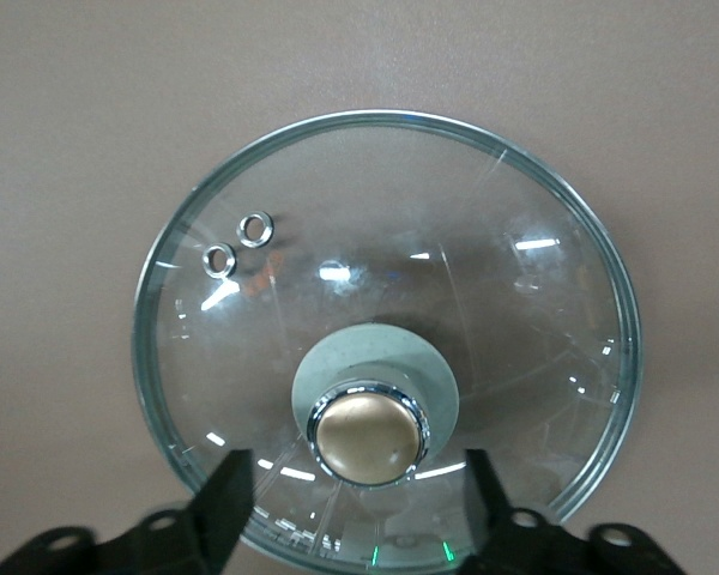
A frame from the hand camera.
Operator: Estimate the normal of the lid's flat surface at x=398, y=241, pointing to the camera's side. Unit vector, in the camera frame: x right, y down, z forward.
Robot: (-0.10, 0.23, -0.97)
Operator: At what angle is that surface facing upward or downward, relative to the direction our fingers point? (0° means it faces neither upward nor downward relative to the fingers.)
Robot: 9° downward
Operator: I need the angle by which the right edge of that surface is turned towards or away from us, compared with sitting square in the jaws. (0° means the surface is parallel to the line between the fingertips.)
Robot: 3° towards us
